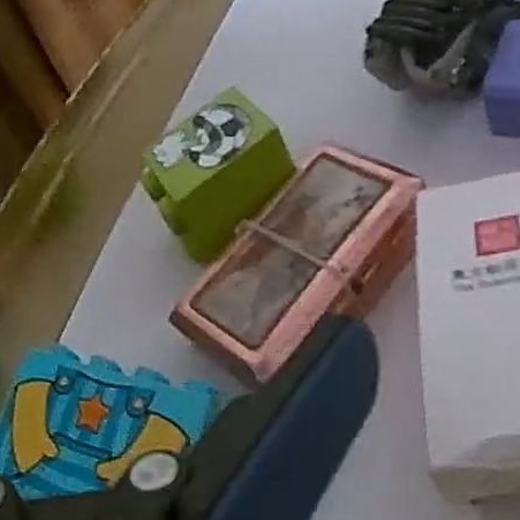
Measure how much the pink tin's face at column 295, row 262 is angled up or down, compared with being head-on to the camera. 39° up
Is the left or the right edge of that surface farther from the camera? left
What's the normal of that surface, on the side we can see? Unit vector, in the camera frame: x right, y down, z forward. x=-0.39, y=-0.60, z=-0.70
